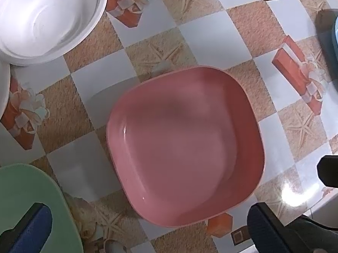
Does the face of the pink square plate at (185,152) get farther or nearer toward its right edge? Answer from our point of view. farther
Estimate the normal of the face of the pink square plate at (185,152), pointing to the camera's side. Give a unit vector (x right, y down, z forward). [0.08, -0.05, -0.99]
